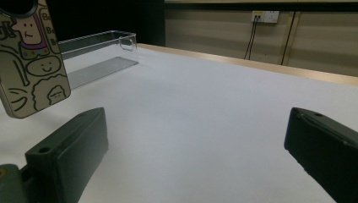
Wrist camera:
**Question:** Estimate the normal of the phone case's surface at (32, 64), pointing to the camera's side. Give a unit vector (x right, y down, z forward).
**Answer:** (0.89, 0.14, -0.44)

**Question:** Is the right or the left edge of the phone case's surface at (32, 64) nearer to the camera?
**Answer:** The left edge.

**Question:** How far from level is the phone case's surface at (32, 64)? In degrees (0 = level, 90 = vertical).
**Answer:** 86 degrees.

